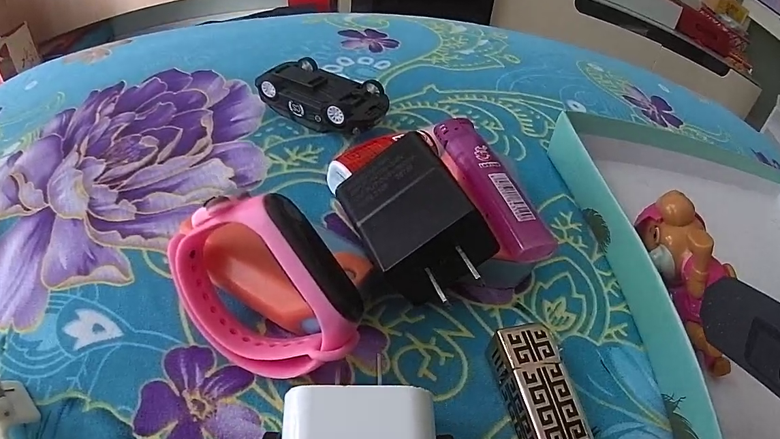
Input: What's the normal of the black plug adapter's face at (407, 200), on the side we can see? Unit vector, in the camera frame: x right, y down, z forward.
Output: x=-0.48, y=-0.49, z=-0.73
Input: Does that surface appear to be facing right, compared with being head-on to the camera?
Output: No.
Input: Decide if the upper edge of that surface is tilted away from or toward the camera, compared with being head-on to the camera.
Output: Away from the camera.
